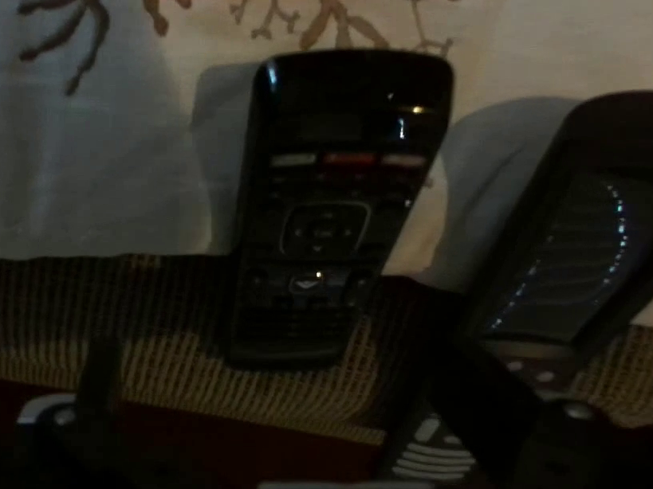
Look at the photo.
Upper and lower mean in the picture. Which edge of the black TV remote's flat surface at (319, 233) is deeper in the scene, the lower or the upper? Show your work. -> Normal (right, down, forward): [0.18, 0.76, -0.63]
Result: lower
